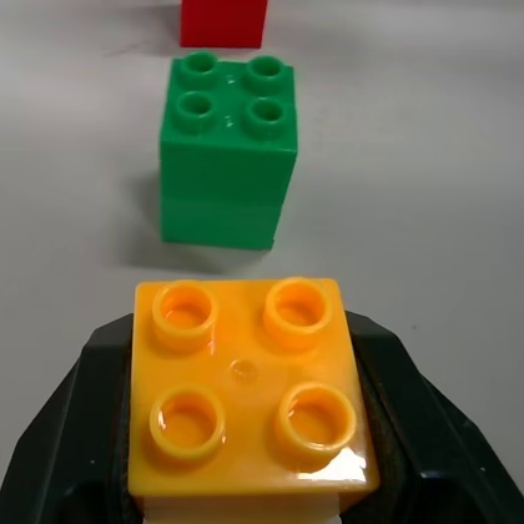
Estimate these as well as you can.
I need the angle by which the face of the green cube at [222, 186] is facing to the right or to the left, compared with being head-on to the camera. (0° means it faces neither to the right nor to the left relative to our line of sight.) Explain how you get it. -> Normal (right, down, forward): x=-0.01, y=0.76, z=-0.65
Result: 5° to the left
